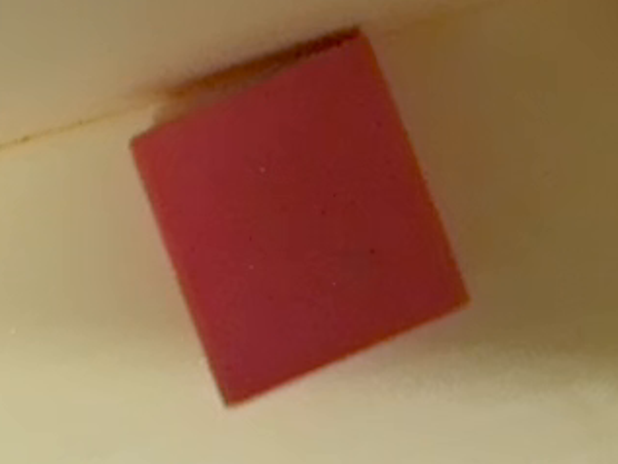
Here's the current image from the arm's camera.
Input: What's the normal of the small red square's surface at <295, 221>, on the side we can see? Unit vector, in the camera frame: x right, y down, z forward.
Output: (-0.03, 0.02, -1.00)
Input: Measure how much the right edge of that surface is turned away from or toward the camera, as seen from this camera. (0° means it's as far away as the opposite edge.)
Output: Toward by 2 degrees.
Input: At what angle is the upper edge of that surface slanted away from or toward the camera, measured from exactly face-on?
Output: Toward by 1 degree.
